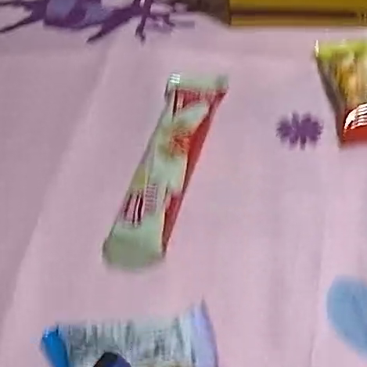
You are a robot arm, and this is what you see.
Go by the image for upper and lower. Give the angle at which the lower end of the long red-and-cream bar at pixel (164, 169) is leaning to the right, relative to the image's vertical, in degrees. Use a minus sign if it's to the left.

-21

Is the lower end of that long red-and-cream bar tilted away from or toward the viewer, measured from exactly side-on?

Toward the viewer.

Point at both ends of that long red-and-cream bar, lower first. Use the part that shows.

(127, 272) and (206, 68)

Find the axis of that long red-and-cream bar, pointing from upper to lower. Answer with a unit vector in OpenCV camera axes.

[-0.27, 0.77, -0.57]

